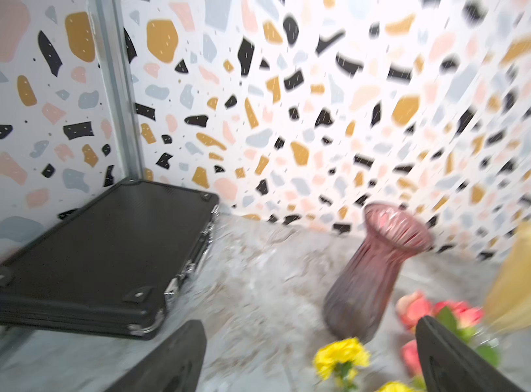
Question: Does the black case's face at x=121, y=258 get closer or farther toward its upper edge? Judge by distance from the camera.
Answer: farther

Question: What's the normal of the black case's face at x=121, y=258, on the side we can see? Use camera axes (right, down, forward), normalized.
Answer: x=0.16, y=-0.84, z=-0.52

